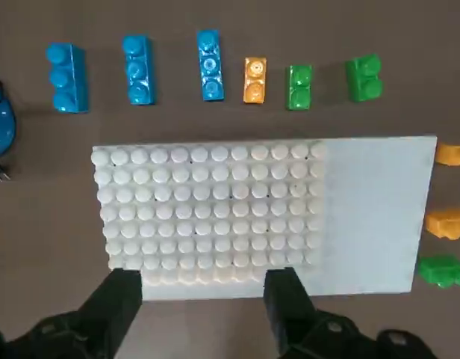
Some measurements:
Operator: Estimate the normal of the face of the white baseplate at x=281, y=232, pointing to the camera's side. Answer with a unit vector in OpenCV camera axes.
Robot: [0.09, 0.24, -0.97]
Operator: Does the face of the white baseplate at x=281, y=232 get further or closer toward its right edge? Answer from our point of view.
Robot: Further.
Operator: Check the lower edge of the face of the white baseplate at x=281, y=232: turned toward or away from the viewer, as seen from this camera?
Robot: Away.
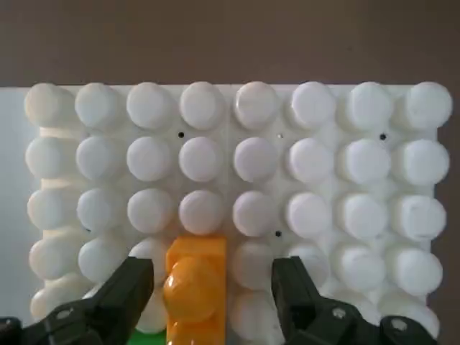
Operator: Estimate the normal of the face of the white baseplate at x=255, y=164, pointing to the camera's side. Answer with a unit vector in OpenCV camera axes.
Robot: [-0.07, 0.05, -1.00]
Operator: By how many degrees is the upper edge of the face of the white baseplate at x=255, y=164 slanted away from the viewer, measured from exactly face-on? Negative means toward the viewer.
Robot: -1
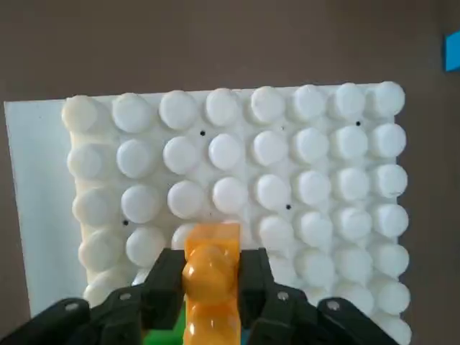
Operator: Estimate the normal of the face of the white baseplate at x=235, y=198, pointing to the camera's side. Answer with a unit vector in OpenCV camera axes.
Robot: [0.11, 0.07, -0.99]
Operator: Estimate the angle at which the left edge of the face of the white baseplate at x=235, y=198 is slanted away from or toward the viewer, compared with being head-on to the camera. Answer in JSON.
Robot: {"direction": "toward", "degrees": 8}
